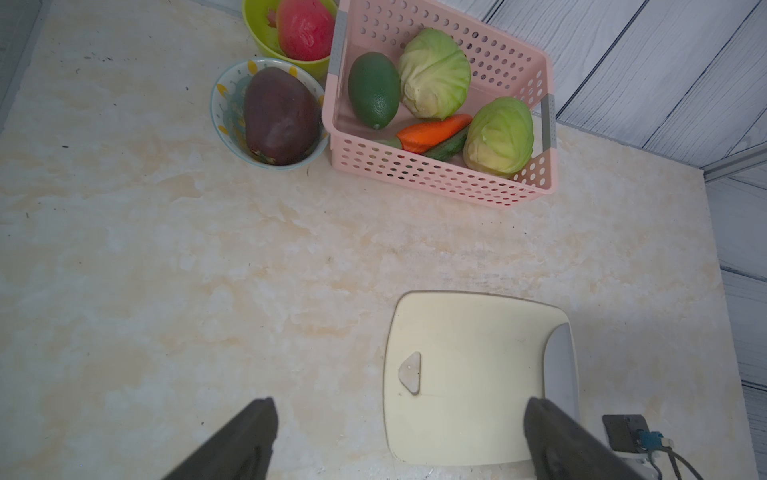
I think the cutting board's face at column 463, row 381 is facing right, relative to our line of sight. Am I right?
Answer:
Yep
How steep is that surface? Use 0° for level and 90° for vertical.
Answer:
1 degree
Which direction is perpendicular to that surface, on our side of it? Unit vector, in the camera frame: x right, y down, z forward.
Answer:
(0.27, -0.21, -0.94)
